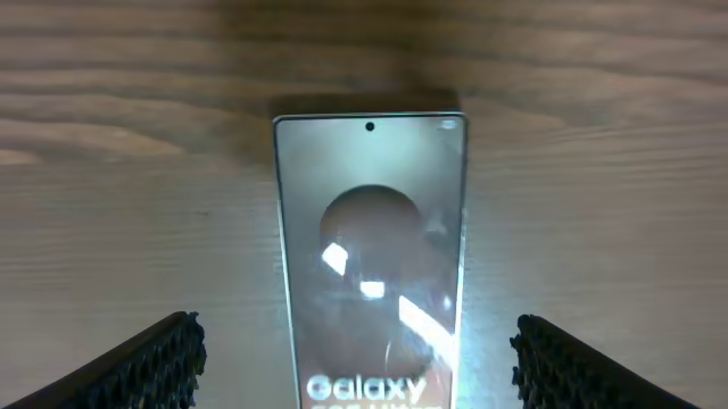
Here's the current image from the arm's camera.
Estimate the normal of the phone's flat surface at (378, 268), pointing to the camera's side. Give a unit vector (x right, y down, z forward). (0.02, 0.27, -0.96)
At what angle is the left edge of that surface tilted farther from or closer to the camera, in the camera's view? 4 degrees closer to the camera
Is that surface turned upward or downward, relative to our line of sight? downward
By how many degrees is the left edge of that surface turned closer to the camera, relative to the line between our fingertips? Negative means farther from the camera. 2
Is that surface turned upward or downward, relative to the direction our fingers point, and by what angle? 10 degrees upward
